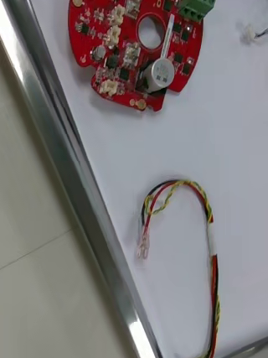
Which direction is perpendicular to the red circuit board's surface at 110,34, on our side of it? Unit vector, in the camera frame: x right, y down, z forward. [0.44, 0.01, -0.90]
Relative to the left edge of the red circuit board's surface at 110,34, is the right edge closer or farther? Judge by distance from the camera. Farther
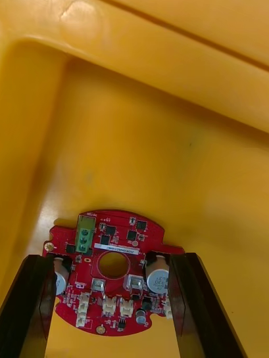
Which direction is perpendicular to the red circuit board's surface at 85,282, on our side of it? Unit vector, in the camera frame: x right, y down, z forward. [0.05, 0.30, -0.95]
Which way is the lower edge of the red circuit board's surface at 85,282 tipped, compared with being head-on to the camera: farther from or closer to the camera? Farther
